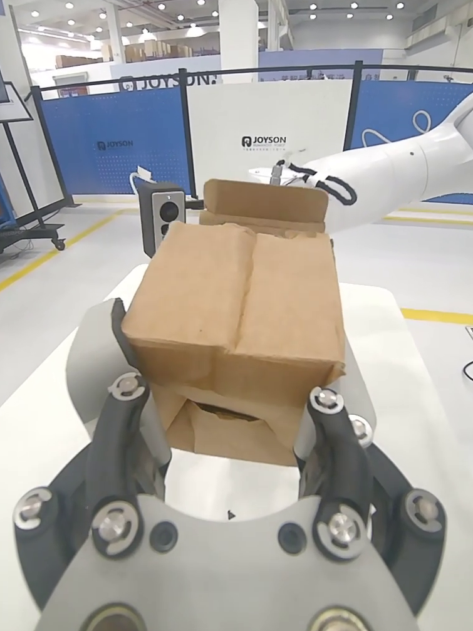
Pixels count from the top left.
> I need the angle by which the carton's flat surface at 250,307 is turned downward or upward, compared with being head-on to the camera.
Up by 43°.
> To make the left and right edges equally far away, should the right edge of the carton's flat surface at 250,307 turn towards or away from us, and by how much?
Turn it towards us by 5°.
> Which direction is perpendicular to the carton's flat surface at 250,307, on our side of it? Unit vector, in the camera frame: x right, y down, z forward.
[0.02, -0.66, -0.75]
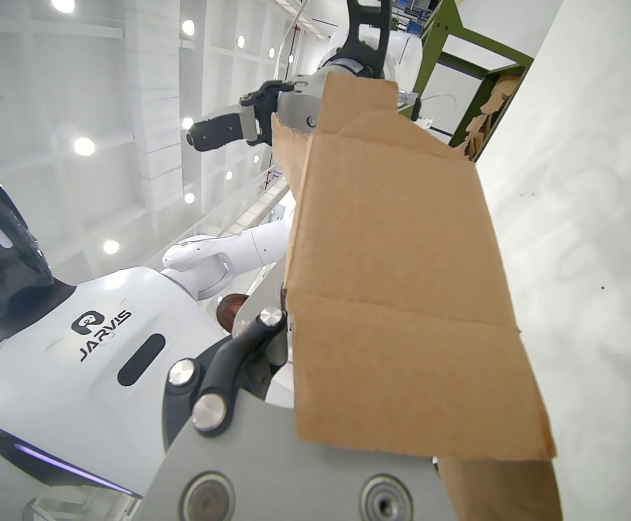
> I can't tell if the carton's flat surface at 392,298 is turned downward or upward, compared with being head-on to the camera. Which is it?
Up.
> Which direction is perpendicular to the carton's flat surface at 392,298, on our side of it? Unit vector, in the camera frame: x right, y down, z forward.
[0.06, -0.48, -0.88]
